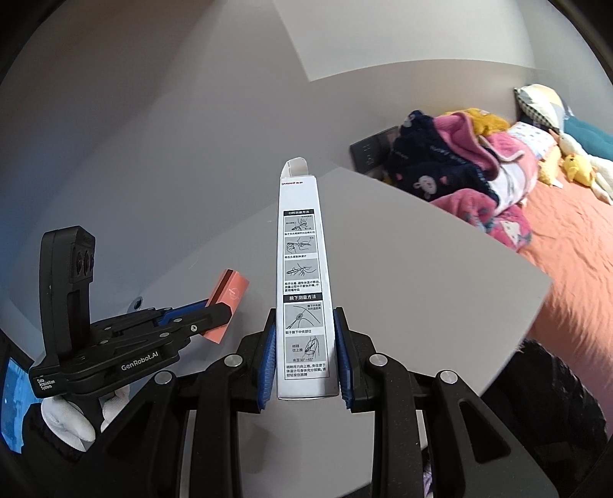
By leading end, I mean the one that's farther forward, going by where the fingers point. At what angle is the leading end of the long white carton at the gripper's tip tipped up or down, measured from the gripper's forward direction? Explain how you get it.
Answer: Ends: upper (298,158); lower (309,399)
Axis, lower to upper (right, down, forward): x=-0.05, y=-0.80, z=0.60
Fingers: x=0.00, y=-0.22, z=0.98
Result: up by 40°
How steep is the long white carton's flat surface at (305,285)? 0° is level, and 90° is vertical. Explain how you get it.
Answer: Normal (right, down, forward): x=-0.05, y=-0.60, z=-0.80
Up: x=-0.34, y=-0.70, z=-0.63
Result: 20°
